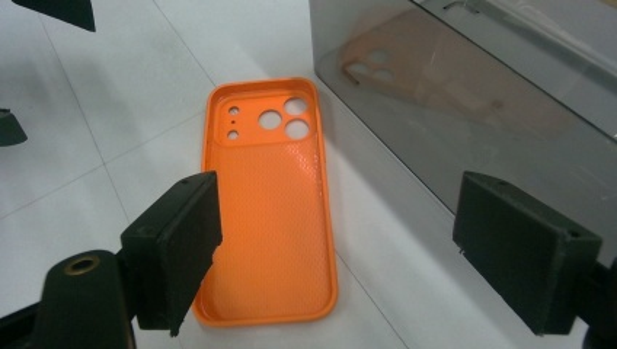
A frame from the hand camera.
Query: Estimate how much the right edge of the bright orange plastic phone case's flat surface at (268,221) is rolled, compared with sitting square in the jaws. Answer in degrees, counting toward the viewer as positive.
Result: 4
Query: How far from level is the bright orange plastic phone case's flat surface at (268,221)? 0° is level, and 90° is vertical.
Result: 1 degree
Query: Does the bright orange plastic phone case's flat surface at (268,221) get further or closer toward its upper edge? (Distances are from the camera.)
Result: Further
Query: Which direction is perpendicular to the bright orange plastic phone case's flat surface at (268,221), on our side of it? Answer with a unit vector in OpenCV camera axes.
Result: x=-0.06, y=-0.44, z=-0.89
